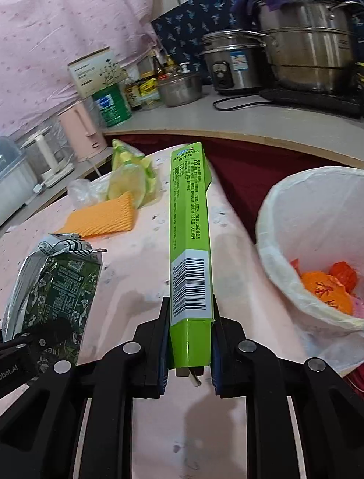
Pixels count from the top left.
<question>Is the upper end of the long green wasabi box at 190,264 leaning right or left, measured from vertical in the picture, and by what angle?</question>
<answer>0 deg</answer>
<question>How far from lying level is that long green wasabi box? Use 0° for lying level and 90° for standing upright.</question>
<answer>15 deg</answer>
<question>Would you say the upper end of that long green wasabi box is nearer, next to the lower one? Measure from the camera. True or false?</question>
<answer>False</answer>
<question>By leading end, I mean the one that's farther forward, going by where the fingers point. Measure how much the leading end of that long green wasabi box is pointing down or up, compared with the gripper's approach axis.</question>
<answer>47 deg up</answer>
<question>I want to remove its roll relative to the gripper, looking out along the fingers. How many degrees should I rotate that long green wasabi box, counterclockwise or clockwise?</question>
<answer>0 deg</answer>
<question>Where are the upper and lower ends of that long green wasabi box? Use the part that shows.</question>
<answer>190,142 and 190,386</answer>
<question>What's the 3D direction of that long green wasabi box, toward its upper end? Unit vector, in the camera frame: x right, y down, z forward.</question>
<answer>x=0.02, y=-0.87, z=0.50</answer>
